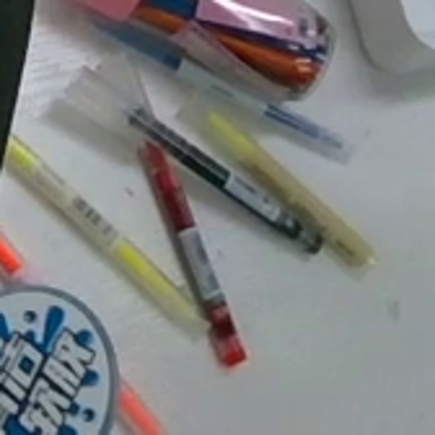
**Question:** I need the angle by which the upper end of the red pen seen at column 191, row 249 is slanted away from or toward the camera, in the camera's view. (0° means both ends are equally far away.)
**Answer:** 0 deg

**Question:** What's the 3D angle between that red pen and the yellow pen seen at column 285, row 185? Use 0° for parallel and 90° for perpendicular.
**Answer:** 30 deg

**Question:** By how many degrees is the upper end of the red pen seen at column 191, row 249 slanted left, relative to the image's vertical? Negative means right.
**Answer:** 21

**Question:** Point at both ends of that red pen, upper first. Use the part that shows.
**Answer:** column 149, row 140 and column 237, row 364

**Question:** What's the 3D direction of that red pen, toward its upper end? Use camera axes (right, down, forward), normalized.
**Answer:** x=-0.40, y=-0.92, z=0.02

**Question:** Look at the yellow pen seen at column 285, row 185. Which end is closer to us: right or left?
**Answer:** Left

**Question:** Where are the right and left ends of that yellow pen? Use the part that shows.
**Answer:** column 373, row 261 and column 201, row 112

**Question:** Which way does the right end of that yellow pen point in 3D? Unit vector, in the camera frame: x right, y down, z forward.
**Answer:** x=0.75, y=0.62, z=0.22

